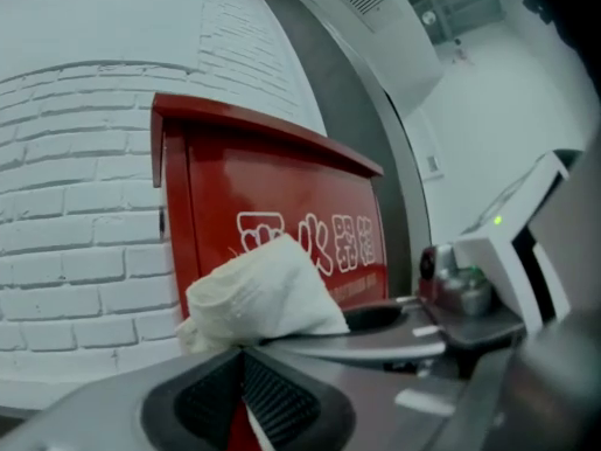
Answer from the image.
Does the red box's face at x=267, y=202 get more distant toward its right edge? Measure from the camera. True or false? true
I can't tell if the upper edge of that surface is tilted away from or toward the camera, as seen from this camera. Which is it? away
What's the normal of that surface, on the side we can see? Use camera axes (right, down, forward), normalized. x=0.70, y=-0.21, z=-0.68
